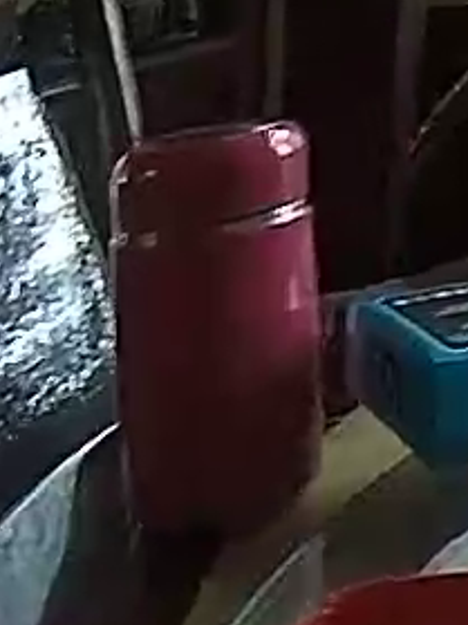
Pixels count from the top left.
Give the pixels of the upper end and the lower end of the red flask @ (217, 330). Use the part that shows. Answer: (206, 123) and (240, 537)
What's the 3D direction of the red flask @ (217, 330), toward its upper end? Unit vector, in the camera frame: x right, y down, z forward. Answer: x=-0.15, y=-0.98, z=-0.14
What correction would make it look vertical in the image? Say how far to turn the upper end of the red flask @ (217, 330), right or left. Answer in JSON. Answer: {"turn": "right", "degrees": 5}
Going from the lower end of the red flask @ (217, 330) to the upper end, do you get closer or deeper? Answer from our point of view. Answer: closer
